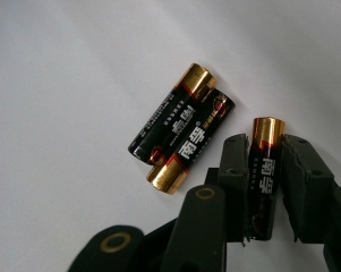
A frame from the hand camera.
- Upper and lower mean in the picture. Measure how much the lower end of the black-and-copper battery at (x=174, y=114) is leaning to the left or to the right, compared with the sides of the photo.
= To the left by 36 deg
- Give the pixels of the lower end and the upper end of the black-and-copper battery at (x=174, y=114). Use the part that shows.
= (x=140, y=160) and (x=206, y=69)
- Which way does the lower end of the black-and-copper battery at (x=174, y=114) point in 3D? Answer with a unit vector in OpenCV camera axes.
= [-0.57, 0.82, 0.02]
